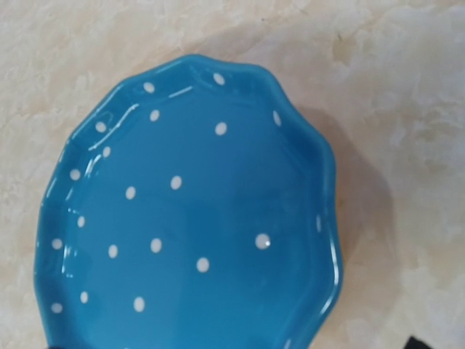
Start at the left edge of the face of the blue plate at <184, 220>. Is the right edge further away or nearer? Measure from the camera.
Nearer
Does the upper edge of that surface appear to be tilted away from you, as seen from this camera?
Yes
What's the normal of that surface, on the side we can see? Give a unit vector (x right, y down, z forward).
(-0.49, -0.24, -0.84)
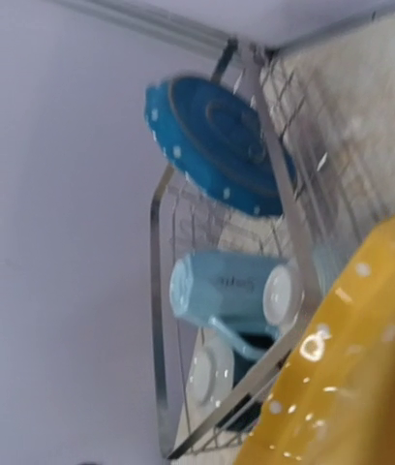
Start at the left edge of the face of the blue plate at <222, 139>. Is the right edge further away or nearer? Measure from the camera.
Further away
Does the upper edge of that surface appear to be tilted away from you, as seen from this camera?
Yes
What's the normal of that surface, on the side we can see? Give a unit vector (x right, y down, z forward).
(0.56, -0.58, -0.58)
